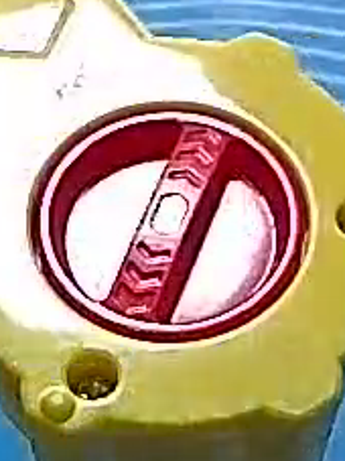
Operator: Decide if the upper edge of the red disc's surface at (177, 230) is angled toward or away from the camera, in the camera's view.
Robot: away
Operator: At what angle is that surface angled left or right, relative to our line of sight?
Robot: left by 1°
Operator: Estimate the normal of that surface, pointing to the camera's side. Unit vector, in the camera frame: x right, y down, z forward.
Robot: (-0.01, -0.52, -0.86)
